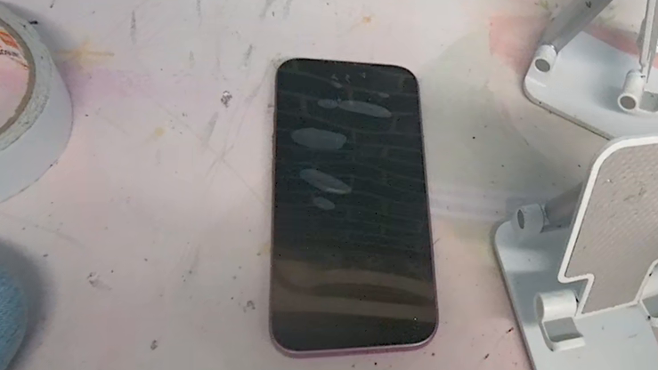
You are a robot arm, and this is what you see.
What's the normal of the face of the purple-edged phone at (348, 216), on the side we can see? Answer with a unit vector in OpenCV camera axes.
(0.01, -0.52, -0.86)
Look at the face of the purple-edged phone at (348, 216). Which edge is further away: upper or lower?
the upper edge
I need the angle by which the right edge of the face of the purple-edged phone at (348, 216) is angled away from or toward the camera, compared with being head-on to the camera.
2 degrees away from the camera
